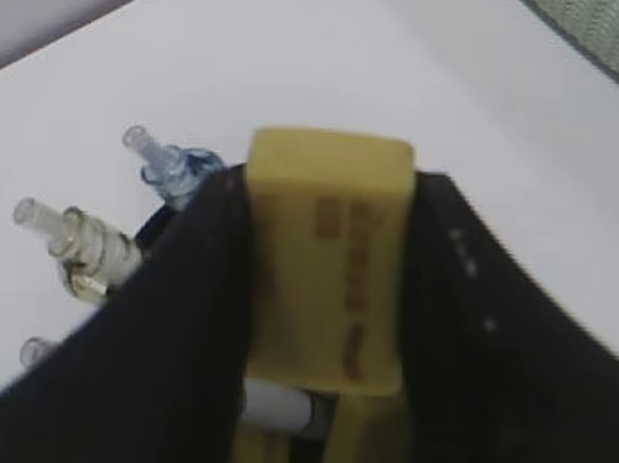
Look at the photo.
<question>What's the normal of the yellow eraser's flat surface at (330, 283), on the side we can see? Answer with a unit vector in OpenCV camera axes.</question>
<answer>(-0.06, 0.52, -0.85)</answer>
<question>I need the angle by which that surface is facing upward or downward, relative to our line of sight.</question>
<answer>35° down</answer>
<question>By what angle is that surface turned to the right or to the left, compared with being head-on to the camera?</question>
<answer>3° left</answer>
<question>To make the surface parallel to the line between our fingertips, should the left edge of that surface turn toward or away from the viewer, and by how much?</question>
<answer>Turn it 3° toward the viewer</answer>
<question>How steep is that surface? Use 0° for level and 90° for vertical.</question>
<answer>51°</answer>
